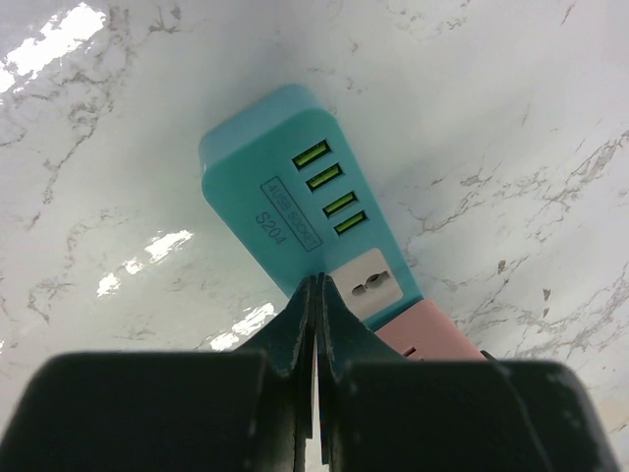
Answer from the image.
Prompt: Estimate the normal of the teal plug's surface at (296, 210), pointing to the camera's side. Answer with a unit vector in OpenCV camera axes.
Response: (0.26, 0.52, -0.82)

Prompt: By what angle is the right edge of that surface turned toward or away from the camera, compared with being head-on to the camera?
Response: away from the camera by 14°

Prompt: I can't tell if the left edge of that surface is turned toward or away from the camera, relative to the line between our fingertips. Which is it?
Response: toward the camera

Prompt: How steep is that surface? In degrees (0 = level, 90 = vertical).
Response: 5°

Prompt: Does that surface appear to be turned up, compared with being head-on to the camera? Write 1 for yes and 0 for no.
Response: 0

